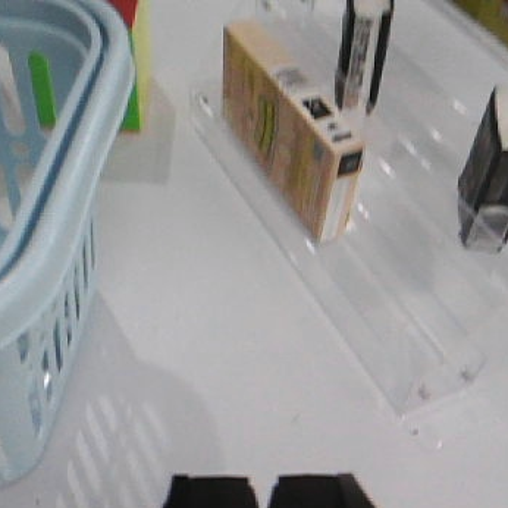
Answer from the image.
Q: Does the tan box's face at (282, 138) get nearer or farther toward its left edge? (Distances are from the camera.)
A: Farther
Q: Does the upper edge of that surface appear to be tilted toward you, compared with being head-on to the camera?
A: Yes
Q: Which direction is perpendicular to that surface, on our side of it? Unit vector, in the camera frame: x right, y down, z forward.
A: (-0.88, 0.29, -0.37)
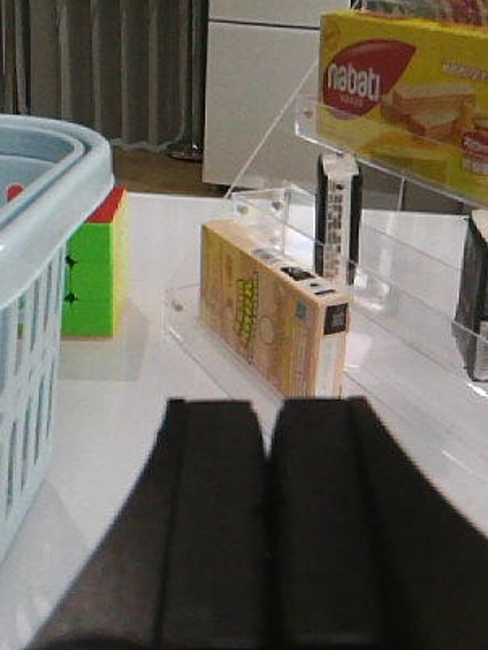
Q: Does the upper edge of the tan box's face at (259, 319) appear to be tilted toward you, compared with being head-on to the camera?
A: Yes
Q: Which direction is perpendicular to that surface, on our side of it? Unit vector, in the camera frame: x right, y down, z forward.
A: (-0.87, 0.16, -0.47)
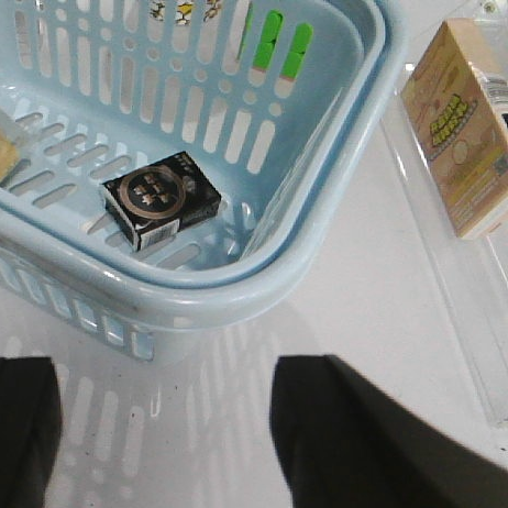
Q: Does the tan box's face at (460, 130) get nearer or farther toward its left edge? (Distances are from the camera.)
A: Farther
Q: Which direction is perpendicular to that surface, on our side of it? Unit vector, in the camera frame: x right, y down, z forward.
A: (-0.96, 0.04, -0.28)
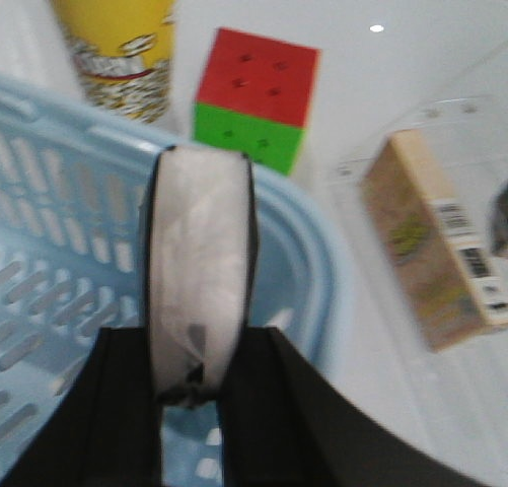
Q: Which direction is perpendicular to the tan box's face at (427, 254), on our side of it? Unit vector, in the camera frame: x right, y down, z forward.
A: (-0.94, 0.19, -0.27)
